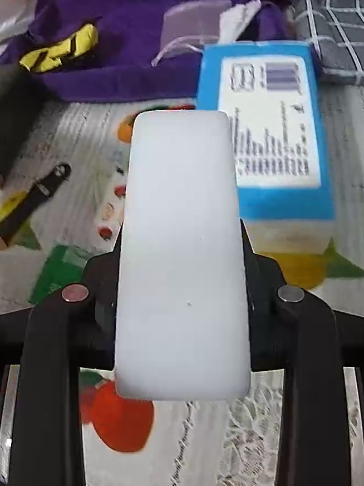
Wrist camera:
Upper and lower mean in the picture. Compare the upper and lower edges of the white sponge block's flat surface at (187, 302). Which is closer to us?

lower

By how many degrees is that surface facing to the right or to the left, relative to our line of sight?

left by 4°

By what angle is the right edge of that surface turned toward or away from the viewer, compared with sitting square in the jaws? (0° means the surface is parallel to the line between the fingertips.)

toward by 5°

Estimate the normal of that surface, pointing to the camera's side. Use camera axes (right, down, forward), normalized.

[-0.09, -0.45, -0.89]

